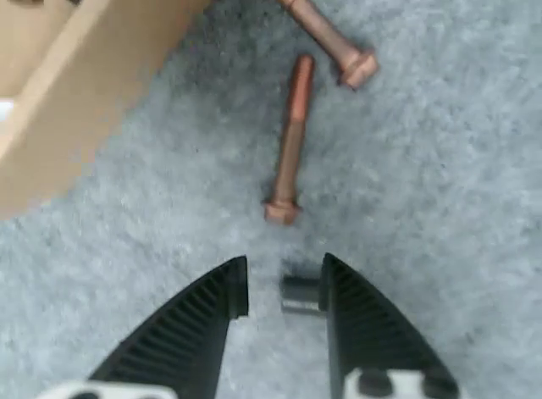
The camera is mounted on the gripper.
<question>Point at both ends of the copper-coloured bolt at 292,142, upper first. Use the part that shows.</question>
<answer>306,54 and 279,224</answer>
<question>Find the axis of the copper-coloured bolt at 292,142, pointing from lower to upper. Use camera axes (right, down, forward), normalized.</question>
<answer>[0.15, -0.98, -0.12]</answer>
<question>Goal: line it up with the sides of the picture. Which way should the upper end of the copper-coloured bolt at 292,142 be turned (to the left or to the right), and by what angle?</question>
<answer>Turn it 9° left</answer>
